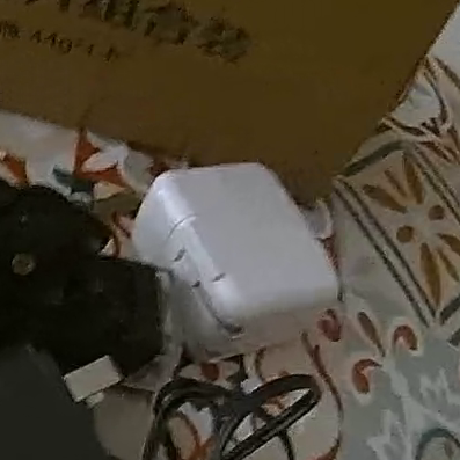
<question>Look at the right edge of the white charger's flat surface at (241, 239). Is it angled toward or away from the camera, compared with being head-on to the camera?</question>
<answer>away from the camera</answer>
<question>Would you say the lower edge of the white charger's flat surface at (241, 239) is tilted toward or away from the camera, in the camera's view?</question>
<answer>toward the camera</answer>
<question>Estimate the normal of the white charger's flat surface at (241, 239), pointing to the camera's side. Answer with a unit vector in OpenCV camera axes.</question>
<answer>x=0.44, y=-0.58, z=-0.69</answer>
